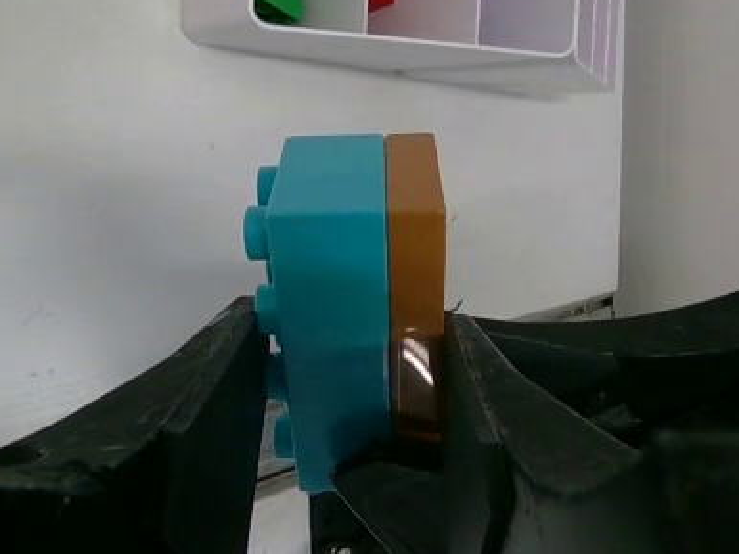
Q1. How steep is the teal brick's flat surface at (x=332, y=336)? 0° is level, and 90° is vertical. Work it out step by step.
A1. Normal (right, down, forward): x=0.05, y=0.46, z=-0.88
Up: x=0.65, y=0.13, z=-0.75
Result: 41 degrees.

